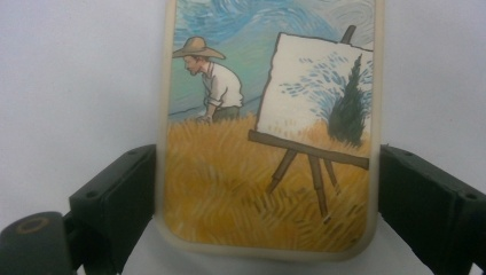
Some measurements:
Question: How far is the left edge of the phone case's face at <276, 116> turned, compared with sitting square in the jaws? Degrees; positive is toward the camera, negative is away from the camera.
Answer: -2

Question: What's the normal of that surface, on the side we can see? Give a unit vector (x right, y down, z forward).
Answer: (-0.03, -0.06, -1.00)

